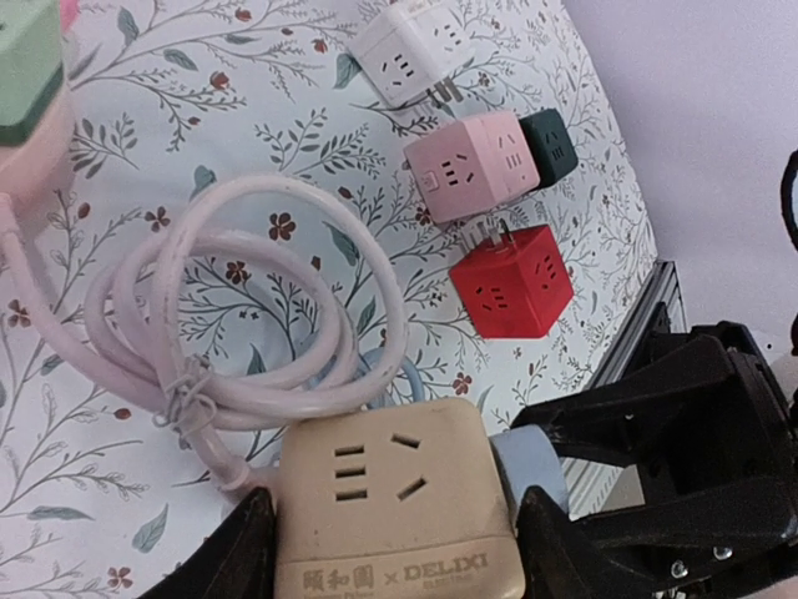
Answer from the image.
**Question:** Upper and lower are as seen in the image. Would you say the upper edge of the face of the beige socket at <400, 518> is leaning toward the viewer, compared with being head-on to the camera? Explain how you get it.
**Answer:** Normal (right, down, forward): [-0.11, -0.78, -0.62]
Result: No

